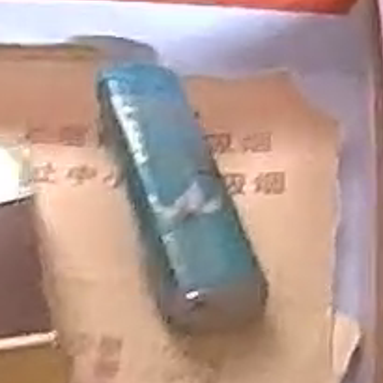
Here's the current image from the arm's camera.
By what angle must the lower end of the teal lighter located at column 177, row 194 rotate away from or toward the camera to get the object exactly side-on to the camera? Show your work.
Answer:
Ends: lower column 226, row 338; upper column 124, row 52
Axis, upper to lower (right, down, forward): [0.25, 0.67, -0.70]
Result: turn it away from the camera by 45 deg
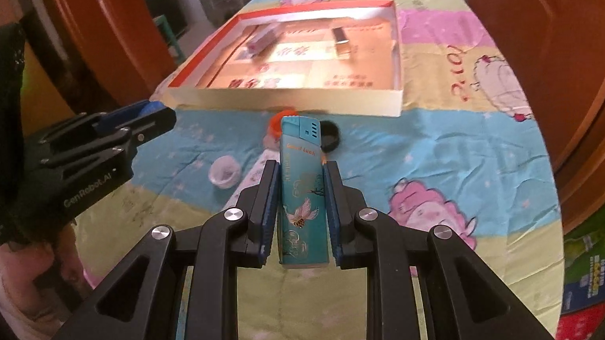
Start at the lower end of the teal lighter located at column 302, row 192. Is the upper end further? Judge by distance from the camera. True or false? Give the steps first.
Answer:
Ends: upper column 301, row 115; lower column 304, row 268
Axis, lower to upper (right, down, forward): [-0.02, -0.93, 0.35]
Result: true
